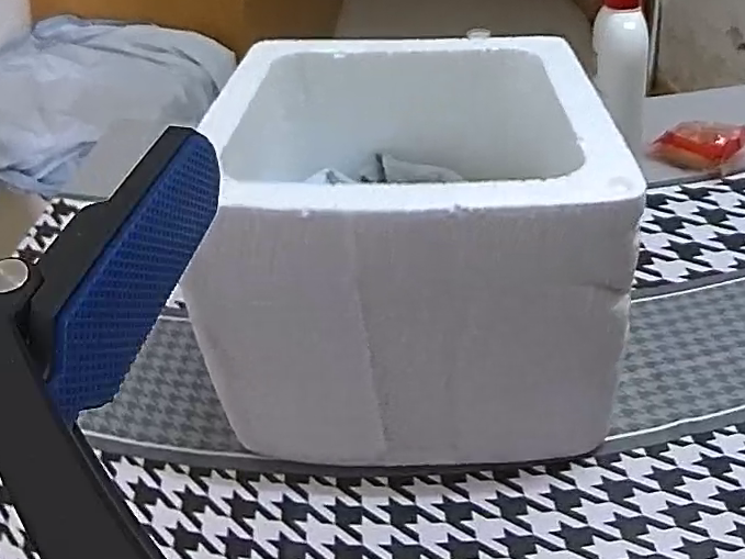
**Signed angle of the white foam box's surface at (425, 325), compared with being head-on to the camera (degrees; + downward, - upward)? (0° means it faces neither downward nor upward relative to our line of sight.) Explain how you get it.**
Normal (right, down, forward): (-0.09, 0.64, -0.76)
Result: 44

